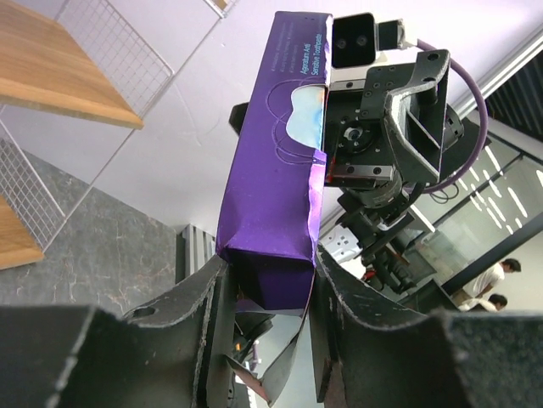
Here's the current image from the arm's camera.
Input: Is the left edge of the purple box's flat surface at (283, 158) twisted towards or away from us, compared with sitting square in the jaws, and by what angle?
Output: 0°
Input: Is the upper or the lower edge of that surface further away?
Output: upper
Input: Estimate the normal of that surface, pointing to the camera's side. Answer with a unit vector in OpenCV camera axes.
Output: [-0.02, -0.57, -0.82]
